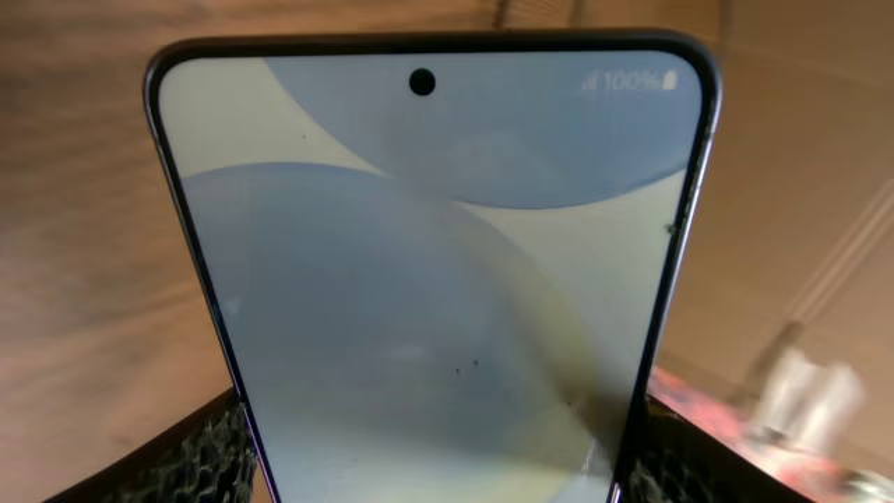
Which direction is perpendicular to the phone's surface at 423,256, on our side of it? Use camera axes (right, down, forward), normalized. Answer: [-0.05, 0.45, -0.89]
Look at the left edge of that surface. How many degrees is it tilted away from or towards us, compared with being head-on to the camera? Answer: Away from us by 6°
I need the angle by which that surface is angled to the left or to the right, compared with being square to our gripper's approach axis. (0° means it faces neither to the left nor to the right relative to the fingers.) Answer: To the left by 2°
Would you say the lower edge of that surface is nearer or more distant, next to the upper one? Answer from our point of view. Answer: More distant
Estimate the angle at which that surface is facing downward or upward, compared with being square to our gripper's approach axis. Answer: Downward by 1°
